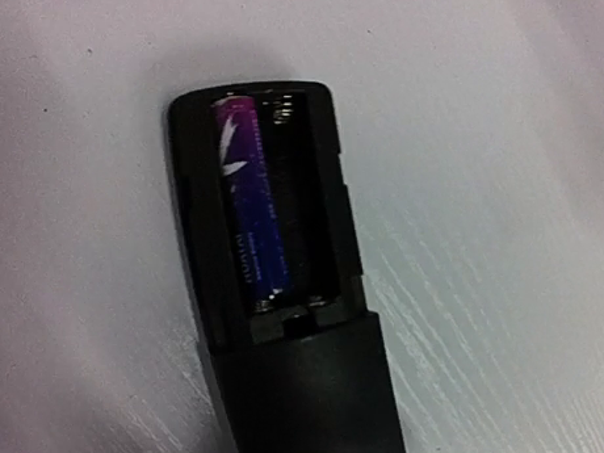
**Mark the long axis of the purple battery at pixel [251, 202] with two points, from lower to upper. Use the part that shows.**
[275, 308] and [232, 96]

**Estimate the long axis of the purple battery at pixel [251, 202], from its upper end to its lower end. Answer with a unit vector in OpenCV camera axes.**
(0.22, 0.98, -0.04)

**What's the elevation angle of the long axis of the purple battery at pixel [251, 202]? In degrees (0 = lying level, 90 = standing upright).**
0 degrees

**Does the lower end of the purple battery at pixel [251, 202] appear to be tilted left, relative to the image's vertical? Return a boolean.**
false

